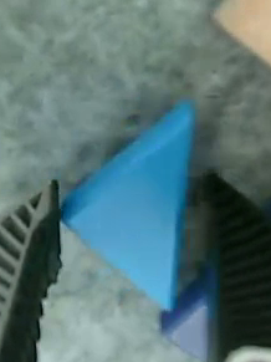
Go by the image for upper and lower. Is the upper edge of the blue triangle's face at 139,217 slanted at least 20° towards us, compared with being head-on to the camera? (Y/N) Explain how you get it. Normal (right, down, forward): (0.06, 0.50, -0.87)
Result: Y
